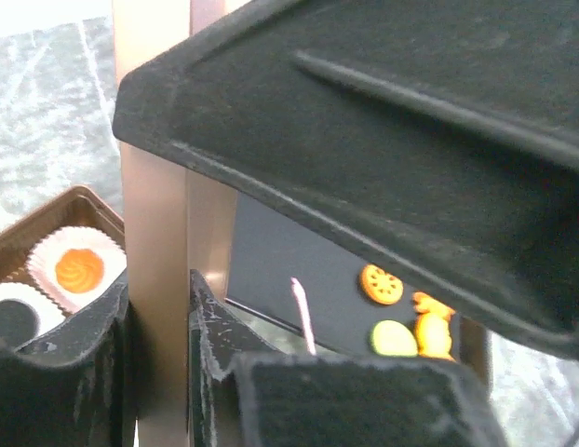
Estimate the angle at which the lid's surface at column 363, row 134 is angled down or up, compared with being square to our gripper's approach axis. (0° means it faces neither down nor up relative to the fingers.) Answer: 24 degrees up
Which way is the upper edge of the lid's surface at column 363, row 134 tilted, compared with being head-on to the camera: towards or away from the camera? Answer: Towards
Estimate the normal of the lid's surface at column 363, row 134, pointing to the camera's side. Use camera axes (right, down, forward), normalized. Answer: (-0.11, 0.42, -0.90)
